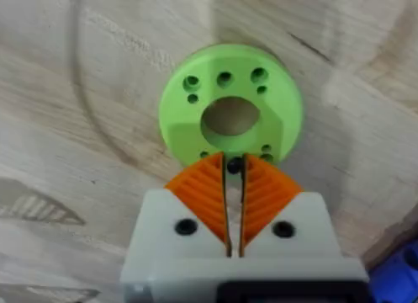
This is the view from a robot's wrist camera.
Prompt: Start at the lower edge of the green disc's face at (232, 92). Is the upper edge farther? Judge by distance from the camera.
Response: no

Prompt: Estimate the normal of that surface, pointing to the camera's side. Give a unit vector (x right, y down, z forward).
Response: x=-0.05, y=0.54, z=-0.84

